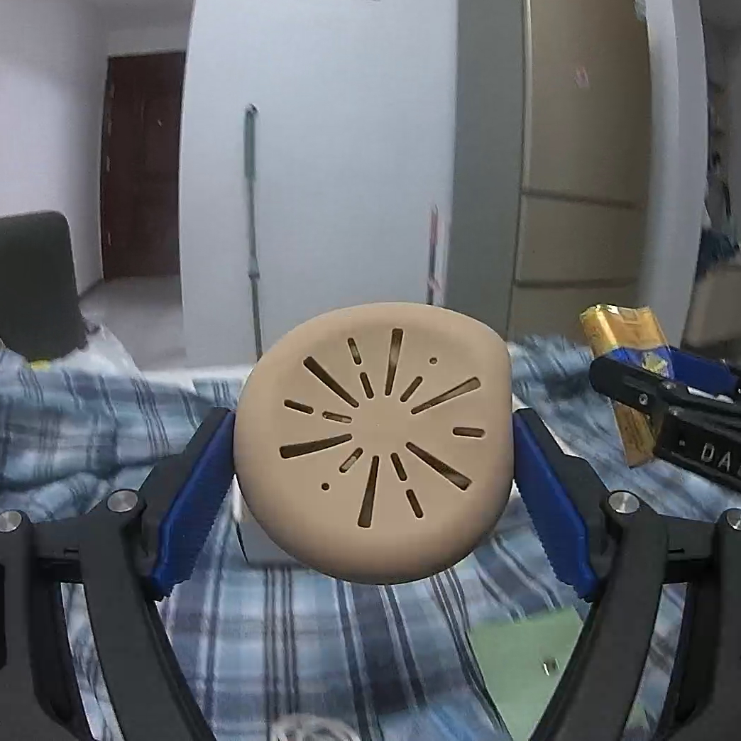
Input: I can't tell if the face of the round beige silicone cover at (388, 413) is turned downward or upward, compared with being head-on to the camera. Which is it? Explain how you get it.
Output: Normal (right, down, forward): (-0.01, -0.49, -0.87)
Result: Upward.
